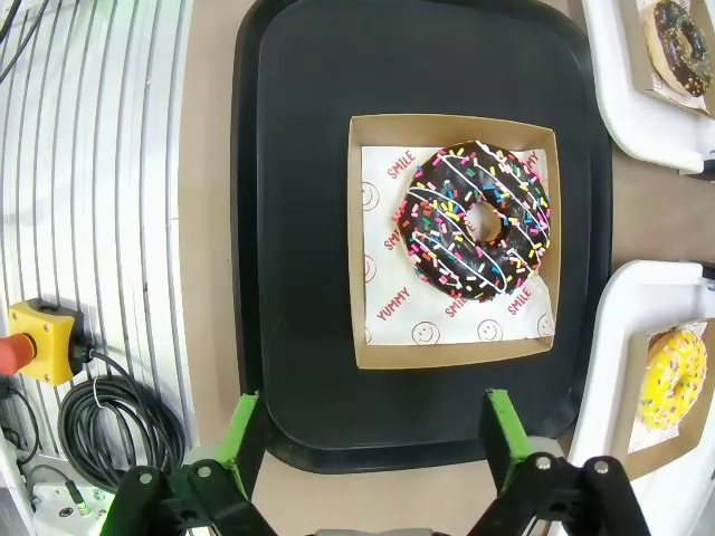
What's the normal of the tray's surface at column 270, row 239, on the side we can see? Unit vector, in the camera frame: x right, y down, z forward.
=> (0.09, 0.11, -0.99)
